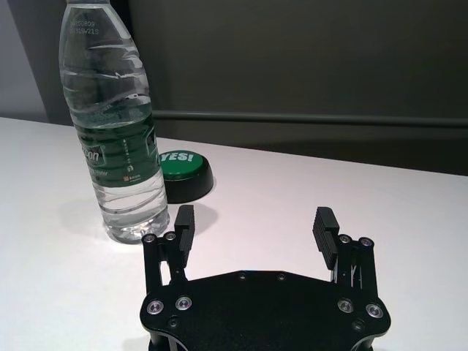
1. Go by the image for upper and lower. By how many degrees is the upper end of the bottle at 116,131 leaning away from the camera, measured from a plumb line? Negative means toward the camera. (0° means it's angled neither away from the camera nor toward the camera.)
0
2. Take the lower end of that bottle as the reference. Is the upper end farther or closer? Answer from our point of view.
Closer
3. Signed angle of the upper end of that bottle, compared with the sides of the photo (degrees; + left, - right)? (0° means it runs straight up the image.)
12
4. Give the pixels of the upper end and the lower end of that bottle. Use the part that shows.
88,0 and 140,241
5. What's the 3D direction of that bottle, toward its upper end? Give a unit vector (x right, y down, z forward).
x=0.00, y=-0.87, z=-0.49
